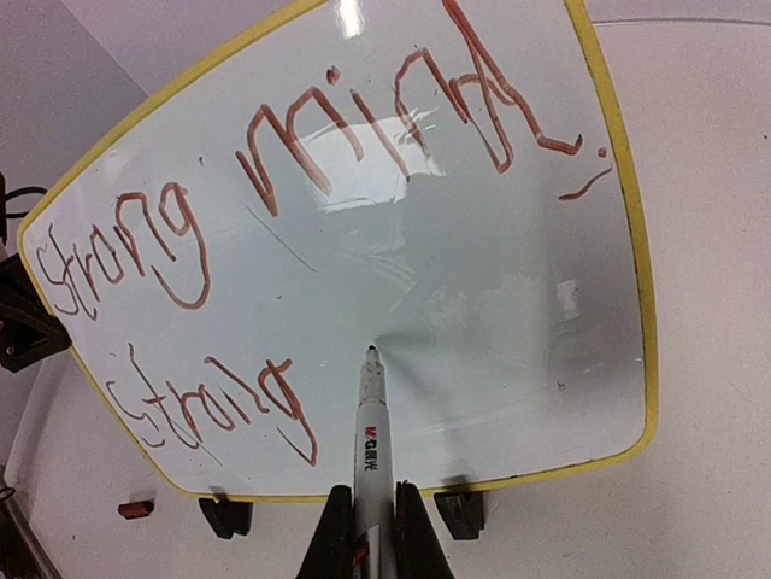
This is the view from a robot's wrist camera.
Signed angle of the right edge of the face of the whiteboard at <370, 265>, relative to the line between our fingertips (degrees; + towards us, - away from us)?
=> 12
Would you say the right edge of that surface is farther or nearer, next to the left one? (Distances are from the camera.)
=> nearer
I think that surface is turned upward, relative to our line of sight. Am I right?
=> no
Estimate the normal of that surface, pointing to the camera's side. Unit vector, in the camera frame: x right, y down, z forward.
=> (-0.19, 0.43, -0.88)
